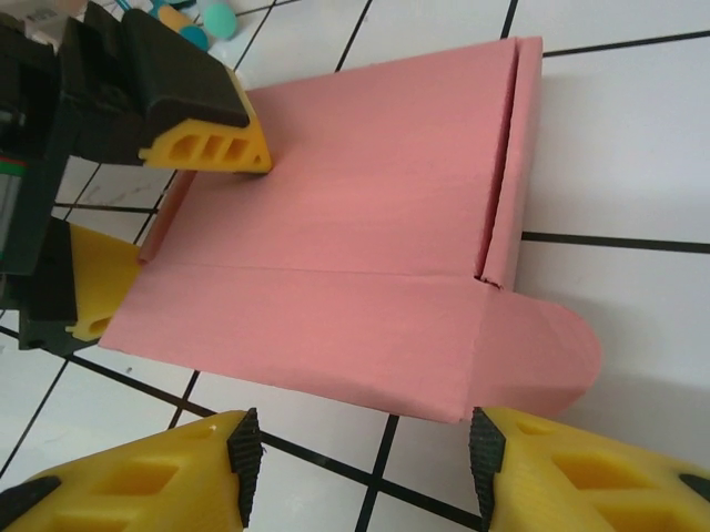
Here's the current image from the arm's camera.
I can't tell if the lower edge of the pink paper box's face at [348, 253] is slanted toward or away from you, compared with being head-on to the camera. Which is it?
Toward me

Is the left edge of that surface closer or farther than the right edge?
Farther

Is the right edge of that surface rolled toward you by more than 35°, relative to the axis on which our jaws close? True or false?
False

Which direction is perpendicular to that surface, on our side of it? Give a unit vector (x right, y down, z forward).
[-0.41, -0.49, -0.77]

